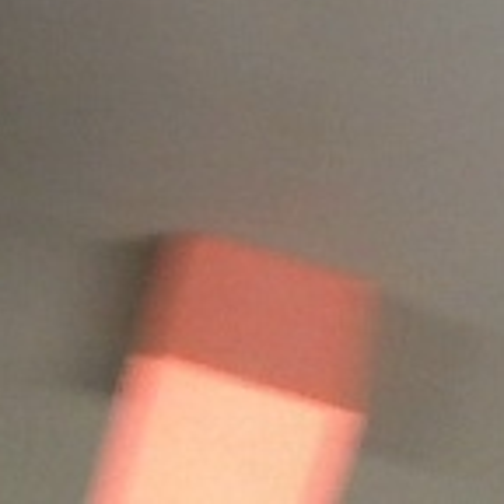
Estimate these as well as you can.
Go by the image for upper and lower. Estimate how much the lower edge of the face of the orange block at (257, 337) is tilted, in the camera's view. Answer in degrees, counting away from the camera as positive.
-48
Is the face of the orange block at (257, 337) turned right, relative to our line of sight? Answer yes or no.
yes
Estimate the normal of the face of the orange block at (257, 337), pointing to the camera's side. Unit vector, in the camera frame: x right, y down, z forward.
[0.23, -0.76, -0.61]
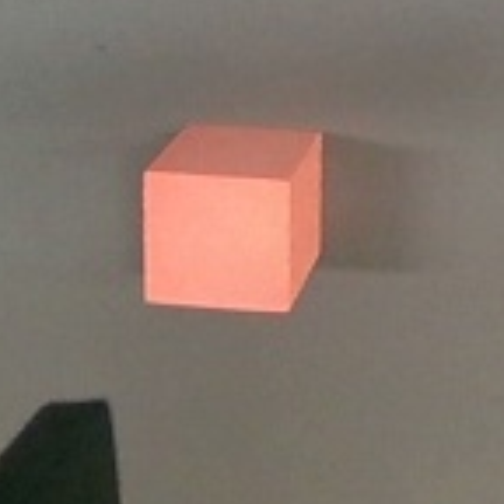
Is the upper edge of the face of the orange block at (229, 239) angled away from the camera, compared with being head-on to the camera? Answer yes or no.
no
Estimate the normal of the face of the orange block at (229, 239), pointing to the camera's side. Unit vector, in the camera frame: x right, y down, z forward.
[-0.26, 0.38, -0.89]
